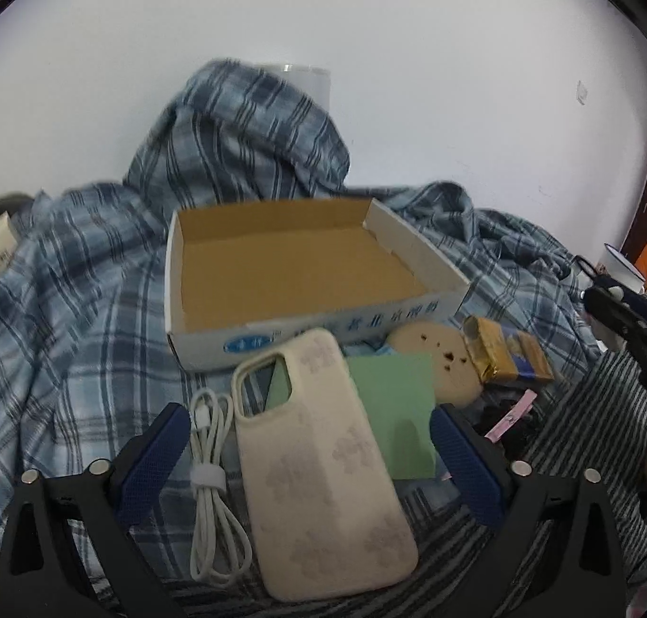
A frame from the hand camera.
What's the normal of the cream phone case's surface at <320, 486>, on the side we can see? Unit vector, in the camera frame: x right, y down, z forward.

x=-0.36, y=-0.62, z=-0.69

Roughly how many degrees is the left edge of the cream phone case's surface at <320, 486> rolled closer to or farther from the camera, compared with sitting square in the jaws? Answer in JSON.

{"direction": "farther", "degrees": 24}

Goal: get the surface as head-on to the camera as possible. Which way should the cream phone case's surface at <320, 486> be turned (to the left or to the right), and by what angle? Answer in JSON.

{"turn": "right", "degrees": 21}

